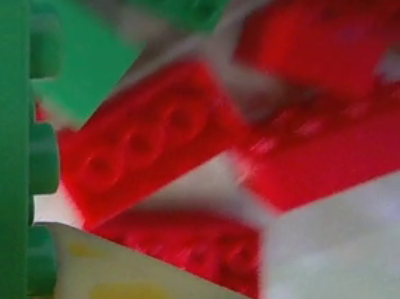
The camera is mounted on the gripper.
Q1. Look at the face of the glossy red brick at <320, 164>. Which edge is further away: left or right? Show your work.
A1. Normal (right, down, forward): (0.32, 0.22, -0.92)
Result: The right edge

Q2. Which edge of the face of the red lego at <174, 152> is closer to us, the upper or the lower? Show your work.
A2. Normal (right, down, forward): (0.29, 0.14, -0.95)
Result: The upper edge

